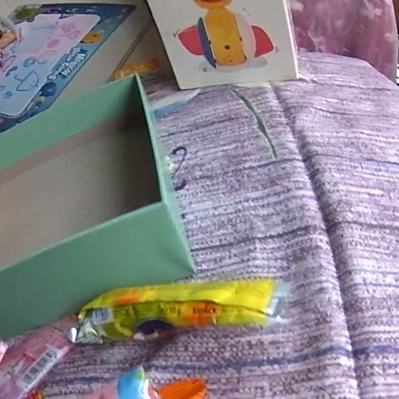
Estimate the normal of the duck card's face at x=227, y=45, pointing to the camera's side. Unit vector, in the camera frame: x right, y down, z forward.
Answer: [-0.18, 0.65, -0.74]
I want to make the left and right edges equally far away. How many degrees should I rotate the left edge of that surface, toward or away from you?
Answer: Turn it toward me by 7°.
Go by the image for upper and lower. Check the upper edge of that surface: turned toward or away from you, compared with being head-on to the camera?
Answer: Toward me.
